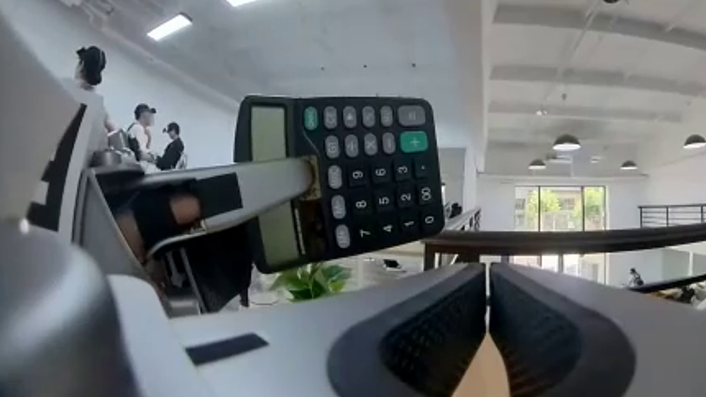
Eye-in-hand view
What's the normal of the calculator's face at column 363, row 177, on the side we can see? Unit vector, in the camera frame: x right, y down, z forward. x=0.10, y=0.09, z=-0.99
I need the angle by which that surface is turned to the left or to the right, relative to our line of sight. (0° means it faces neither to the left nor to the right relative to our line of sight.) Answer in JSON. {"direction": "right", "degrees": 8}
